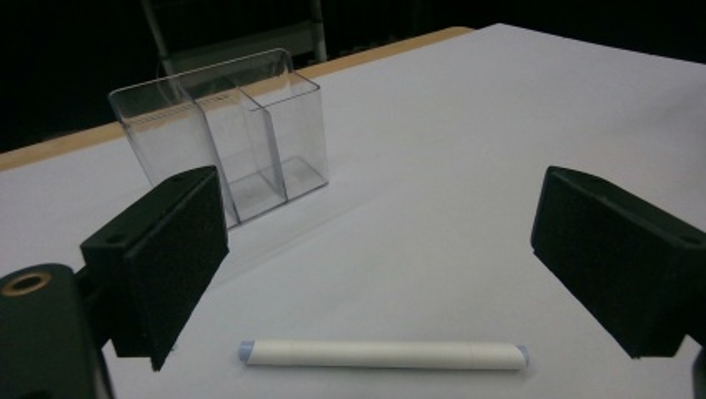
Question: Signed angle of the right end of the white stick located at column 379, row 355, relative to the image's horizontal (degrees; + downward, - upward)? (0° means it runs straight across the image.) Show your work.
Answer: Ends: right column 527, row 356; left column 238, row 352
Result: 1

